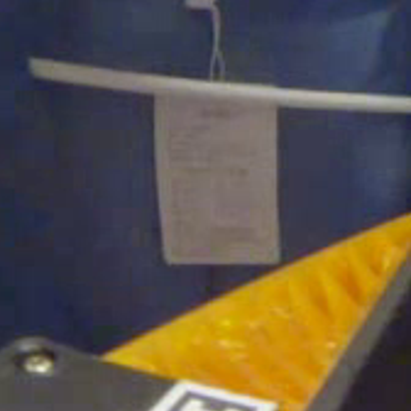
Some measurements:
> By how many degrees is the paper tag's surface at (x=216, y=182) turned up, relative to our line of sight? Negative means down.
-21
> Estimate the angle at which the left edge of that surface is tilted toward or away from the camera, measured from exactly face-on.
15° toward the camera.
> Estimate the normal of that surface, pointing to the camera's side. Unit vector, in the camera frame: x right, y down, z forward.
x=0.23, y=0.38, z=-0.90
